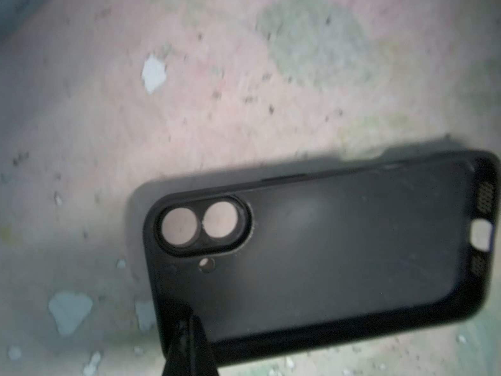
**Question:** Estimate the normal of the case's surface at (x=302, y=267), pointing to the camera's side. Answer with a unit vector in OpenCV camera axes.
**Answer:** [0.34, 0.09, -0.93]

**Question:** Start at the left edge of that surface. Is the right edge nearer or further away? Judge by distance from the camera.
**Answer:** further away

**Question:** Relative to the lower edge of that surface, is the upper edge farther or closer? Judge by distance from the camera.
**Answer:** closer

